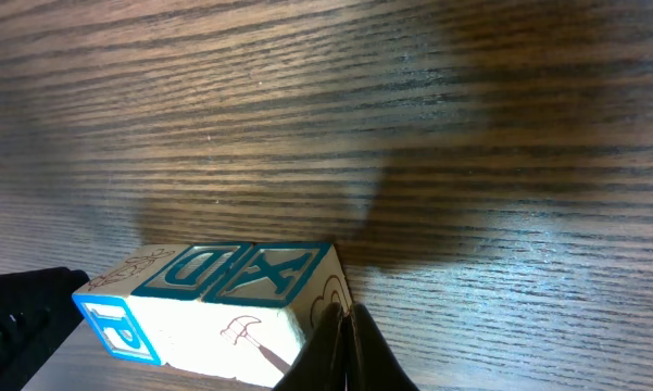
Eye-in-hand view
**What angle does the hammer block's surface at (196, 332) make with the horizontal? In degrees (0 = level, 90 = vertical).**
1°

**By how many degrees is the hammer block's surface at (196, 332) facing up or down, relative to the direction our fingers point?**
2° down

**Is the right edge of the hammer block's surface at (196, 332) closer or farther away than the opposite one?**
closer

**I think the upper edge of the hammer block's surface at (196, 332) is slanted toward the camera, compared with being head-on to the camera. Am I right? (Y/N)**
Y

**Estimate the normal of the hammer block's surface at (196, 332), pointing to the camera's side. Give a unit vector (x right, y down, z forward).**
[-0.38, 0.42, -0.82]

